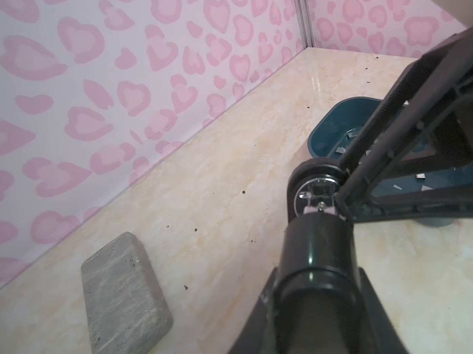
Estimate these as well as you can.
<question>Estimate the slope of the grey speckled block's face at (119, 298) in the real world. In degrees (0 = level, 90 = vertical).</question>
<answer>1°</answer>
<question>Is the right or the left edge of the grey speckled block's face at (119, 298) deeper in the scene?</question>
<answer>Left</answer>
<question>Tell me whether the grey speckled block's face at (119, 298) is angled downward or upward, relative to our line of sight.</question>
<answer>Up</answer>
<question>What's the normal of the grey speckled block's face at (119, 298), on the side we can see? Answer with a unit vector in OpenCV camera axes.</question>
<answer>(-0.39, -0.64, -0.66)</answer>
